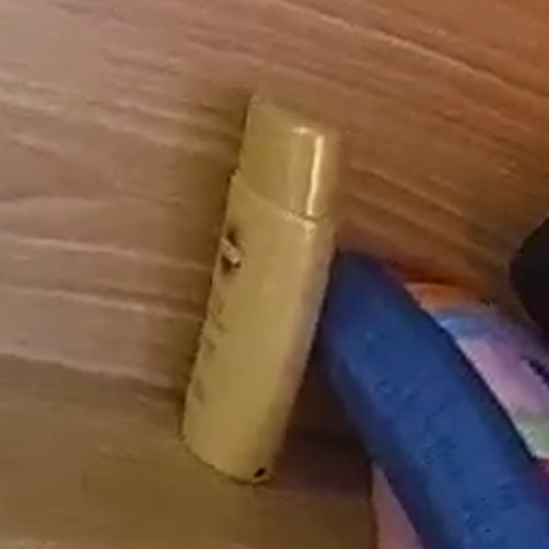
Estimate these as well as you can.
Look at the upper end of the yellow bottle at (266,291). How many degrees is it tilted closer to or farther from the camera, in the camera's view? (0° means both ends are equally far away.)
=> closer to the camera by 16 degrees
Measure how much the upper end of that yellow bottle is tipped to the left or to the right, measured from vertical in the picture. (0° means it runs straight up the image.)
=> to the right by 11 degrees
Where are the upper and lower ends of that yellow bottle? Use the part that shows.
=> (297,105) and (224,477)
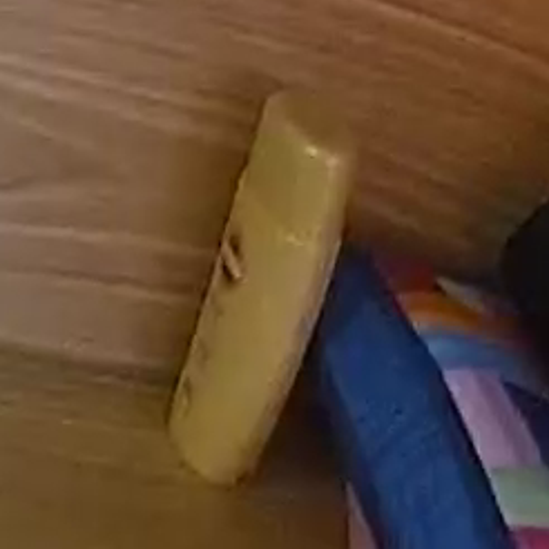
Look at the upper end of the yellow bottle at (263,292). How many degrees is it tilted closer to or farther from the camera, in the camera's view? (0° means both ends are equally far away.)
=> closer to the camera by 25 degrees
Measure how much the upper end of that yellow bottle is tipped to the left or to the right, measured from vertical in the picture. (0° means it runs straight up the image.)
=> to the right by 18 degrees
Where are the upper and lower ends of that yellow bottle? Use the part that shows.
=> (318,107) and (198,474)
